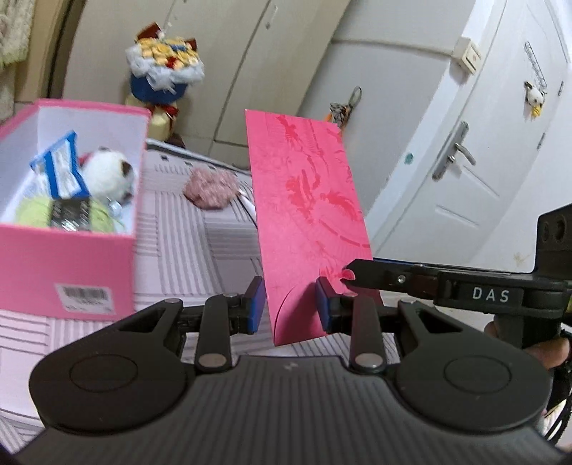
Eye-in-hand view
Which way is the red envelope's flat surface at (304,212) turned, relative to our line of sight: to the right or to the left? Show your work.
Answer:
Normal (right, down, forward): x=0.32, y=-0.29, z=-0.90
Result: Right
